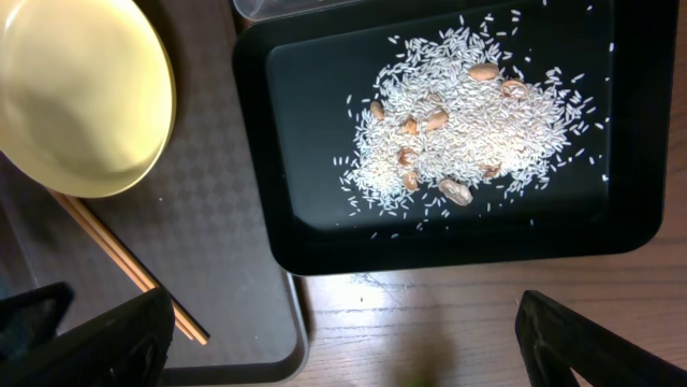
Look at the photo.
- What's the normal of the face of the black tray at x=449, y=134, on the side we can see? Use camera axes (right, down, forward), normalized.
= x=-0.13, y=0.27, z=-0.95
